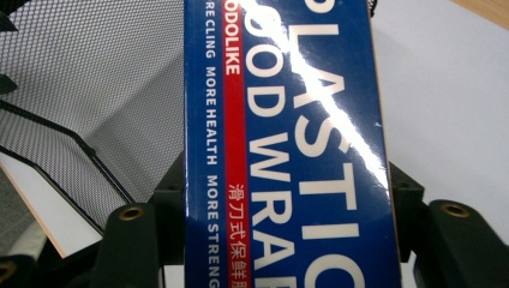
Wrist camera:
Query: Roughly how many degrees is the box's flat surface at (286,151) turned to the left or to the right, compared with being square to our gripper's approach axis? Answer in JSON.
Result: {"direction": "none", "degrees": 0}
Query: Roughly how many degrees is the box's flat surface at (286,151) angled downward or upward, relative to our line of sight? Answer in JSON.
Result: {"direction": "up", "degrees": 7}
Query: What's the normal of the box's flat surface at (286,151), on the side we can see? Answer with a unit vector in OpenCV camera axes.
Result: x=0.01, y=-0.15, z=-0.99
